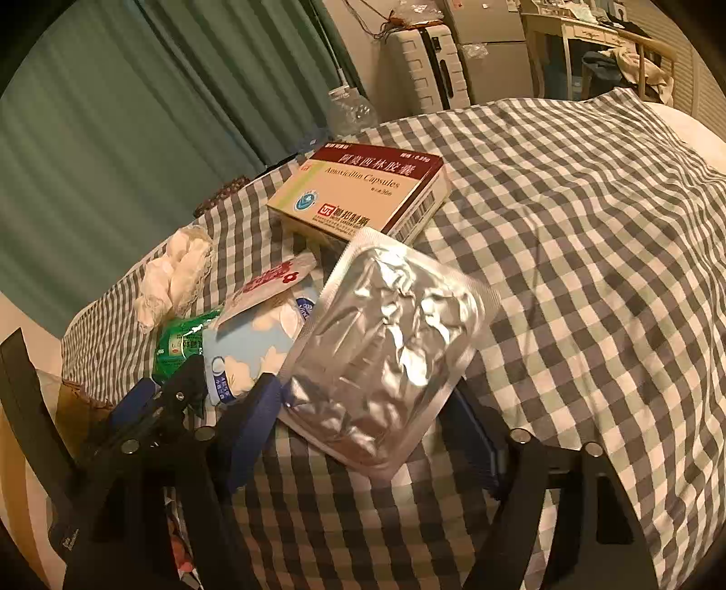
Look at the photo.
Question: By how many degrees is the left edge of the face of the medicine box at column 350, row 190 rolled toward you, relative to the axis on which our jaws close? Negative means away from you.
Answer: -20

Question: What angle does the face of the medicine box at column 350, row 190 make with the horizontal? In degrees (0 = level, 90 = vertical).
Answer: 4 degrees

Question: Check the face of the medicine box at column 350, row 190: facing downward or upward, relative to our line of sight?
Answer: up

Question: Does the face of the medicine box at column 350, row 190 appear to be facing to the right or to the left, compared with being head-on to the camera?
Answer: left

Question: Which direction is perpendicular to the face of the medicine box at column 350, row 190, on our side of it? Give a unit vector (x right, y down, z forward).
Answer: (-0.34, -0.43, -0.84)

